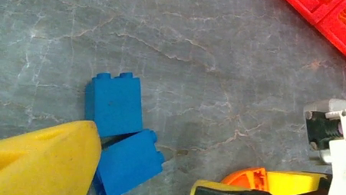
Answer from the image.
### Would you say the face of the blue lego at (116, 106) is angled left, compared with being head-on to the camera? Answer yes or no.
no

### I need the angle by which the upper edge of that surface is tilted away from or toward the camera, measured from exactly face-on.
6° away

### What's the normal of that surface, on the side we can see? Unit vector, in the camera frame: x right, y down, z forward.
[0.41, -0.12, -0.91]

